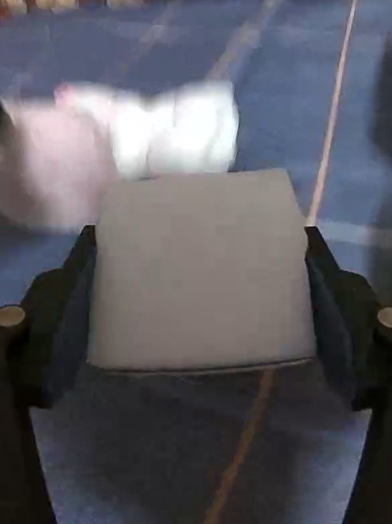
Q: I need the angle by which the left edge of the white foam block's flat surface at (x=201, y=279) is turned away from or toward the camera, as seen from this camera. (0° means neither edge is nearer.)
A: Away from the camera by 4 deg
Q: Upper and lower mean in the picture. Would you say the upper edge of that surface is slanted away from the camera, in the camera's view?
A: Yes
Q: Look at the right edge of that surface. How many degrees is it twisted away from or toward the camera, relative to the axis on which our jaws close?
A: Toward the camera by 4 deg
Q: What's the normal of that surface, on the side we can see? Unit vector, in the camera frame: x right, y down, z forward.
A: x=-0.07, y=-0.28, z=-0.96
